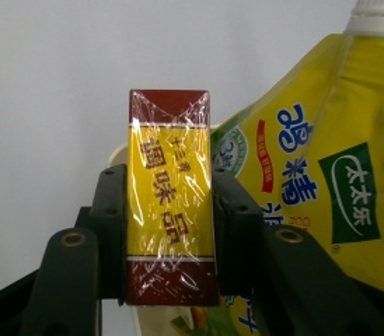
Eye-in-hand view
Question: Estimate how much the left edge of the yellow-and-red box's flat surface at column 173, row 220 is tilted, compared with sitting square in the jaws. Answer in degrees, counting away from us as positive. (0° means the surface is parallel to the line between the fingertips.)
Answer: 0

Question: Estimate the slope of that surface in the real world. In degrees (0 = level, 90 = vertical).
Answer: 10 degrees.

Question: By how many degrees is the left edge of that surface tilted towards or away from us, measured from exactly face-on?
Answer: 7 degrees towards.

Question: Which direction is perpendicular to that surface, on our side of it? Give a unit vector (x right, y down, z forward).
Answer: [0.18, -0.23, -0.96]

